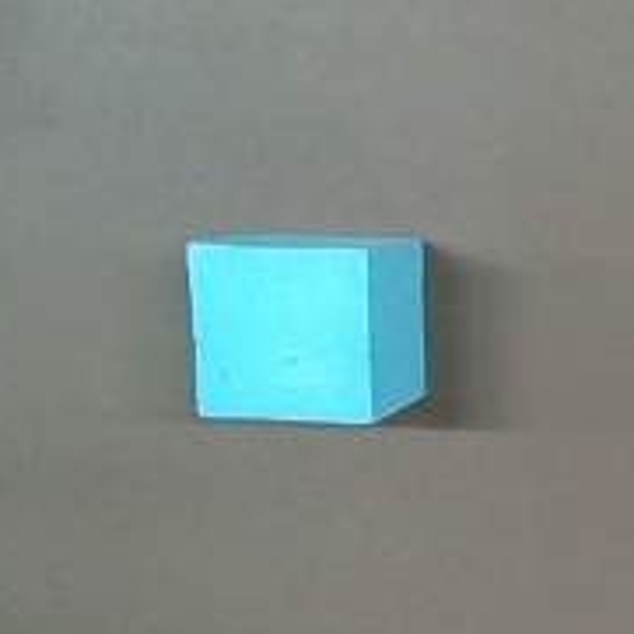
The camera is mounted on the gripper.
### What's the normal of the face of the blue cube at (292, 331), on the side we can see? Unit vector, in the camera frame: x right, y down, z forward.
[-0.39, 0.07, -0.92]

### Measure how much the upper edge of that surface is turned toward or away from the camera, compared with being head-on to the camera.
5 degrees toward

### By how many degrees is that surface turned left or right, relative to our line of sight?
24 degrees left

